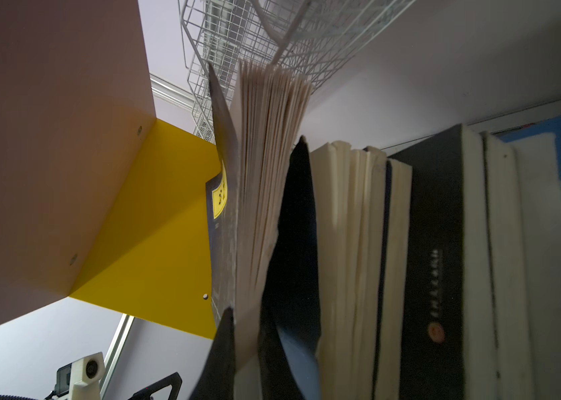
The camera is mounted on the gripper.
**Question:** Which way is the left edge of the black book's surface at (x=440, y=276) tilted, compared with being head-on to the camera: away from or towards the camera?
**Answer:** away

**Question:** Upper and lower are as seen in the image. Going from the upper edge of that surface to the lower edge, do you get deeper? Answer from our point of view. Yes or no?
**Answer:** no

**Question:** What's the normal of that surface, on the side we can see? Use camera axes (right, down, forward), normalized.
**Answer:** [-0.88, -0.32, -0.35]

